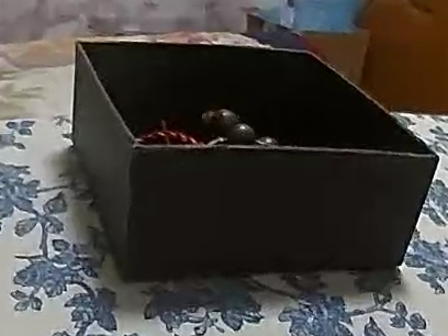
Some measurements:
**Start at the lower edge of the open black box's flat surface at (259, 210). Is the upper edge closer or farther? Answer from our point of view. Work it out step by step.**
Normal (right, down, forward): x=0.31, y=0.48, z=-0.82
Result: Closer

